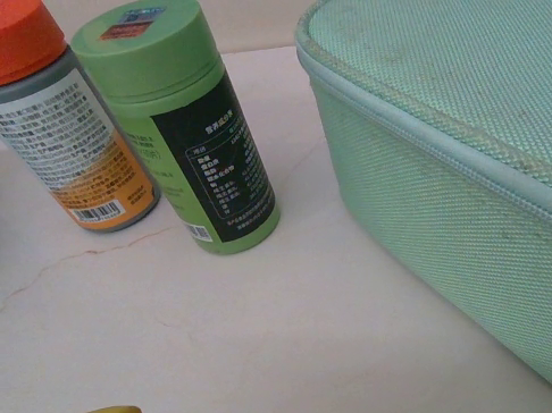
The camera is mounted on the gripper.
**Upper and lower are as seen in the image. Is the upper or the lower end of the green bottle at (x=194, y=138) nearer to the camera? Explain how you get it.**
Ends: lower (x=250, y=246); upper (x=125, y=5)
Axis, upper to lower (right, down, forward): (0.28, 0.72, 0.64)
Result: the upper end

